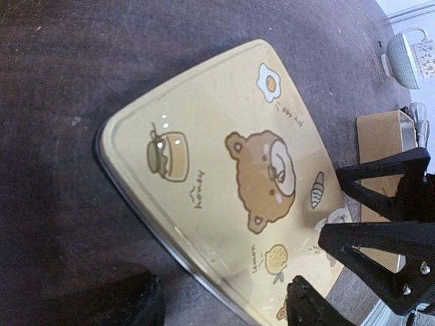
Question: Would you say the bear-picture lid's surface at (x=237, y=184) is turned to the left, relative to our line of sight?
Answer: No

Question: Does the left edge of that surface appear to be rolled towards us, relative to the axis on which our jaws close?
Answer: Yes

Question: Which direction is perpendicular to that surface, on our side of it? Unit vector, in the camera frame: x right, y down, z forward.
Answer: [0.55, -0.06, -0.83]

